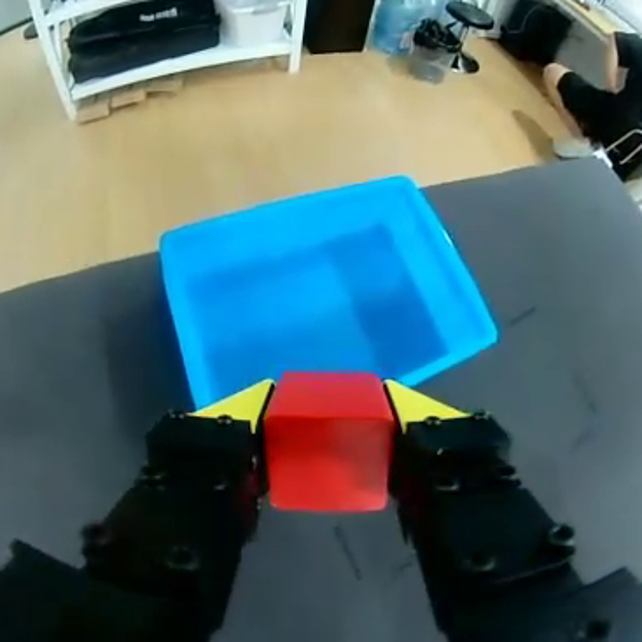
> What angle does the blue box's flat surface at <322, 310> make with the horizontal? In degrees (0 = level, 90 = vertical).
1°
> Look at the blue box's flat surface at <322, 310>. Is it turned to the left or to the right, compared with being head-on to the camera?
right
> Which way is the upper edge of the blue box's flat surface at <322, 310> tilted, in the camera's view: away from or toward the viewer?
away
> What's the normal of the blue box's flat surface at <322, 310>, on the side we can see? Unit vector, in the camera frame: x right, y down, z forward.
x=0.14, y=-0.30, z=-0.94
